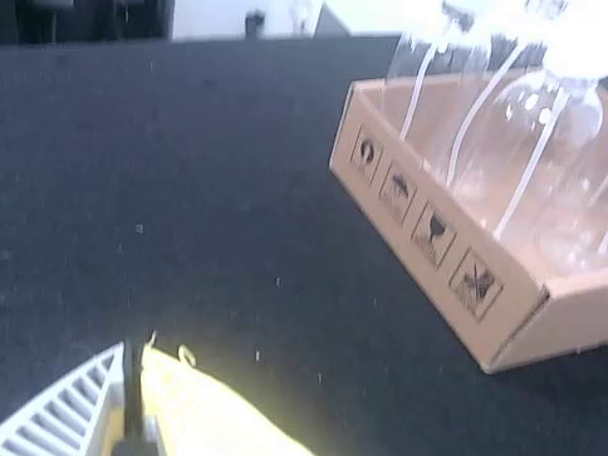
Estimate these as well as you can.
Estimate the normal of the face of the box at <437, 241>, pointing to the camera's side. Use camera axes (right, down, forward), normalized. (-0.90, 0.12, -0.43)
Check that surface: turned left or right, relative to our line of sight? Left.
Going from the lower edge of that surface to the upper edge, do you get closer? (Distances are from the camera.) Yes.
